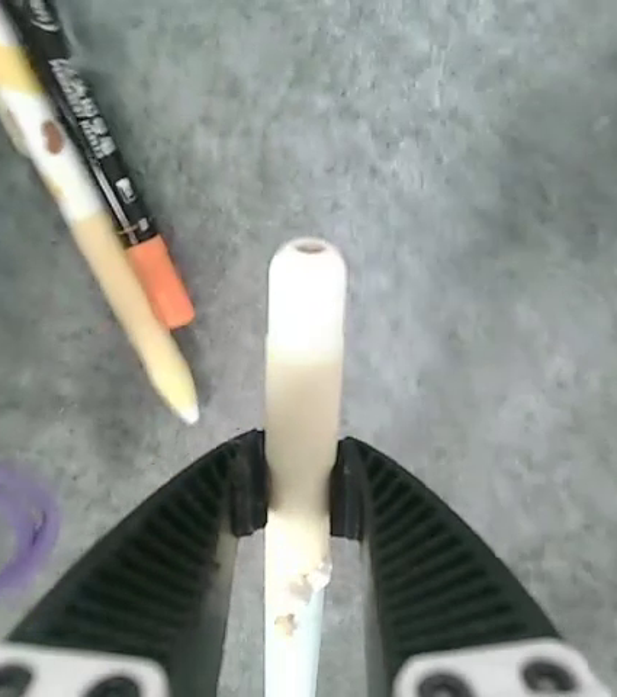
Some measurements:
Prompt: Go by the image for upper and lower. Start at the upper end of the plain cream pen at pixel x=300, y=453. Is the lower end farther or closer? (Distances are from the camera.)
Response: farther

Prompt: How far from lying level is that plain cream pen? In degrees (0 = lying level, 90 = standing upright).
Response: 4 degrees

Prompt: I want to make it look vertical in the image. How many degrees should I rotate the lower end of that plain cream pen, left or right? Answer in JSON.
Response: {"turn": "right", "degrees": 2}

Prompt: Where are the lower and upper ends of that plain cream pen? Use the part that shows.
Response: x=292, y=696 and x=306, y=238

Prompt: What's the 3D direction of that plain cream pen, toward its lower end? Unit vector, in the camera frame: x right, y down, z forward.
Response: x=-0.03, y=0.91, z=0.42

